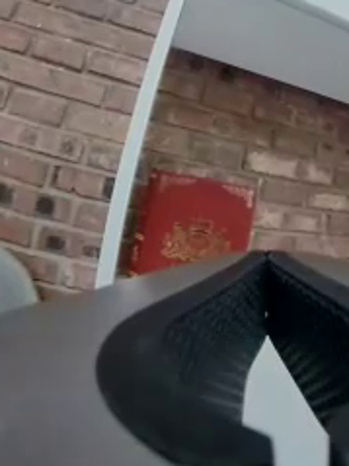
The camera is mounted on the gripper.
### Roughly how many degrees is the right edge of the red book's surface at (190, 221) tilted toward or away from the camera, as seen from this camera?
9 deg away.

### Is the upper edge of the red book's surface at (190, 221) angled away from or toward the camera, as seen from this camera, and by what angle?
11 deg toward.

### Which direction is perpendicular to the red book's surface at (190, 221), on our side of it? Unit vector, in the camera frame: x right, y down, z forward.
[0.10, 0.22, -0.97]

